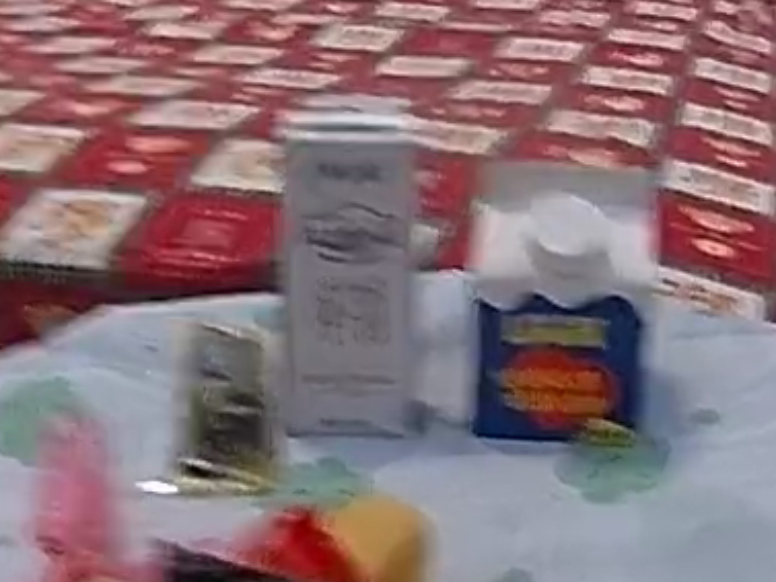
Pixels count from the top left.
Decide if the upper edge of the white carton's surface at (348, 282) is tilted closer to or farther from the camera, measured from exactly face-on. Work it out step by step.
Normal (right, down, forward): (0.02, 0.37, -0.93)
Result: Closer to the camera
